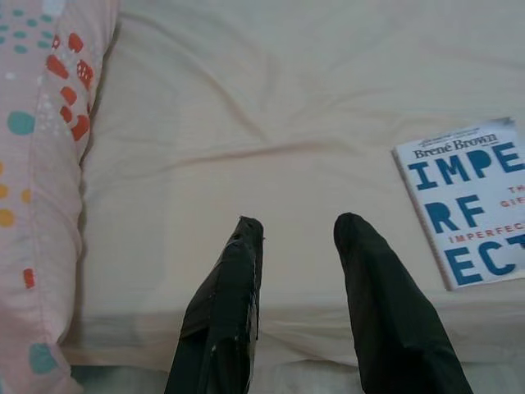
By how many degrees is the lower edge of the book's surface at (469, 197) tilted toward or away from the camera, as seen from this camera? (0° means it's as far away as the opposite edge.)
Toward the camera by 30 deg
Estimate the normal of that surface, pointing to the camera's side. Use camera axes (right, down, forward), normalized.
[-0.21, -0.48, -0.85]
